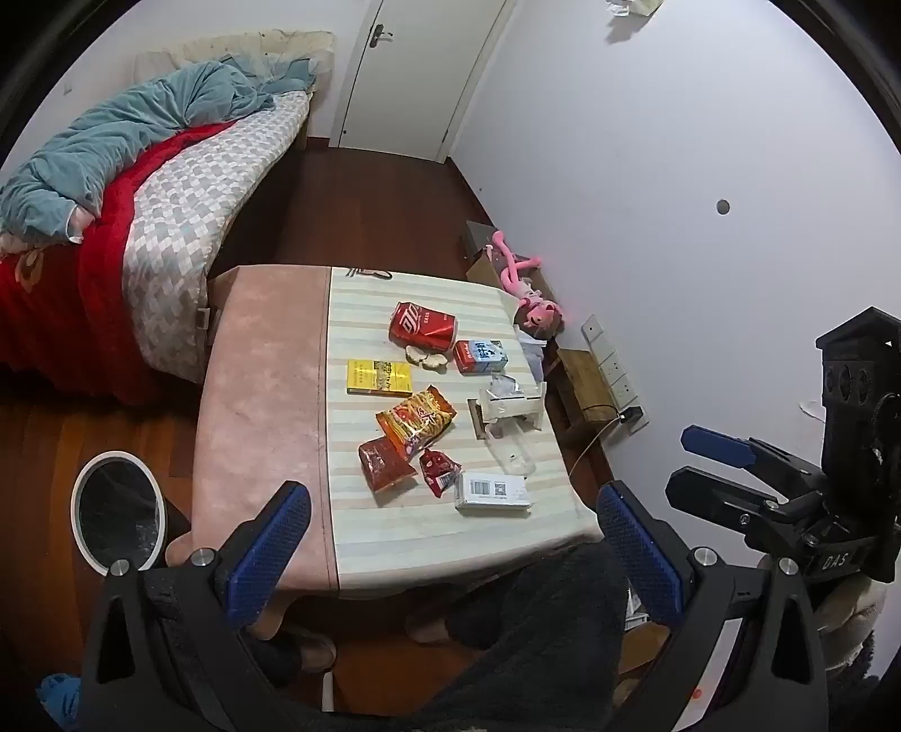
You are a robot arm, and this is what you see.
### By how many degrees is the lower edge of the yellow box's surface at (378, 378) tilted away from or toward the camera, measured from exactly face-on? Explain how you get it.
Normal (right, down, forward): x=0.33, y=-0.57, z=-0.75
Result: toward by 34 degrees

